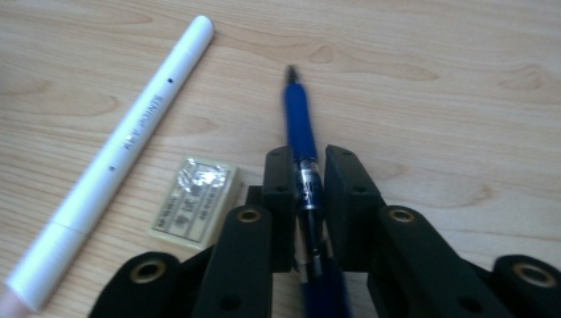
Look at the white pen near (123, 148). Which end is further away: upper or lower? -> The upper end.
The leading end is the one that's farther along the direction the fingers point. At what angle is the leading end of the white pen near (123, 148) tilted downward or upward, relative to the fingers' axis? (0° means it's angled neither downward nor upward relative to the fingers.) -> 43 deg upward.
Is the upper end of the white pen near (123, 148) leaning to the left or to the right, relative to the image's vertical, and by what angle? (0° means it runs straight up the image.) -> 34 deg to the right.
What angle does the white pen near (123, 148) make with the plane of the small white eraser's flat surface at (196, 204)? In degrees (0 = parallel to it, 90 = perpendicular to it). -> 0 deg.
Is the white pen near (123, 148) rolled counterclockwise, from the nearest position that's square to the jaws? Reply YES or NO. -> NO
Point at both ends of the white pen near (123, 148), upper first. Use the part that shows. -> (209, 19) and (8, 317)
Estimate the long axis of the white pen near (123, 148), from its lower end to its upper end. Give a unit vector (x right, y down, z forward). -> (0.30, -0.84, 0.46)
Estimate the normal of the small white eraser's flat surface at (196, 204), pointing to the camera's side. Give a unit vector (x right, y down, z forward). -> (-0.02, -0.48, -0.88)
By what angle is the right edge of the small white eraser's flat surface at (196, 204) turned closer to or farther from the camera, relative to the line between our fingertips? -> 2 deg closer to the camera.
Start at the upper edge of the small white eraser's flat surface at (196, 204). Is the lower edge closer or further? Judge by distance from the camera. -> Closer.
